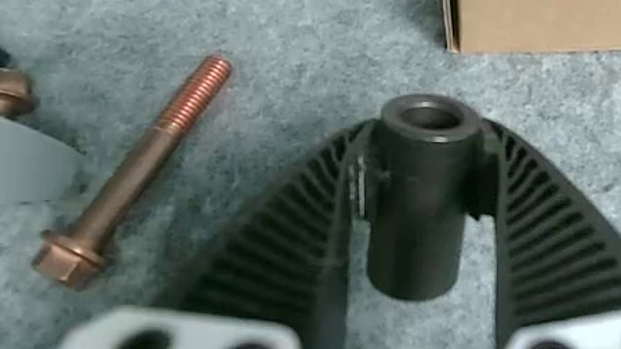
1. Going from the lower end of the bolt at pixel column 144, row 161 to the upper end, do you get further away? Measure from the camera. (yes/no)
yes
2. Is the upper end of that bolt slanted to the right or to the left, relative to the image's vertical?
to the right
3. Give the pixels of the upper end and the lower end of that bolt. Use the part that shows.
column 222, row 57 and column 56, row 281
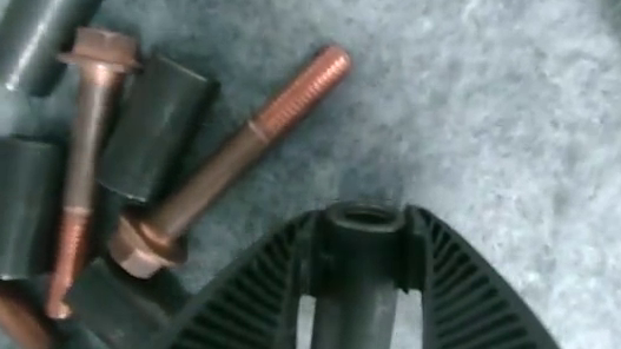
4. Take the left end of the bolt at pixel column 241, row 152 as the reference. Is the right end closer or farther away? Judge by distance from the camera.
closer
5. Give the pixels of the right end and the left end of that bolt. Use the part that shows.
column 344, row 50 and column 122, row 268
